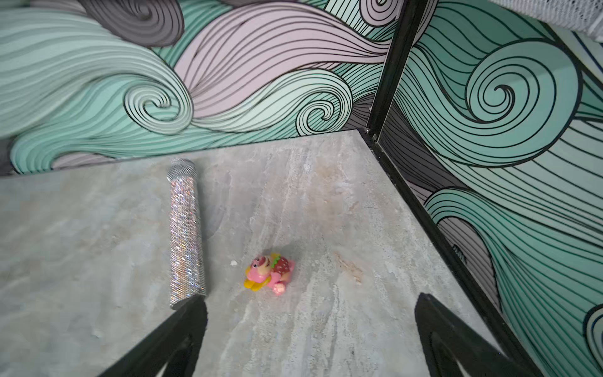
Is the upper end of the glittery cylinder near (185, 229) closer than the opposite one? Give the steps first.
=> Ends: upper (182, 159); lower (189, 305)
Axis, lower to upper (right, down, forward): x=-0.37, y=-0.72, z=0.59
Result: no
